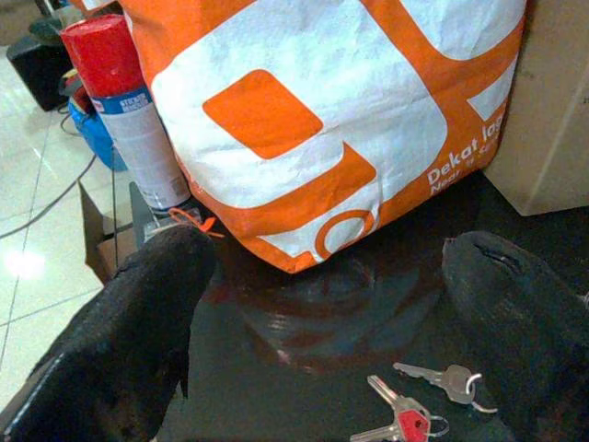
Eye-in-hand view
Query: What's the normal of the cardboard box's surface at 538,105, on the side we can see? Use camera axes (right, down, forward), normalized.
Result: x=-0.97, y=0.25, z=-0.07
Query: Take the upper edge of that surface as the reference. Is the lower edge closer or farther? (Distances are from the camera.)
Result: Farther.
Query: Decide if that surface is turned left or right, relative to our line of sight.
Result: Left.
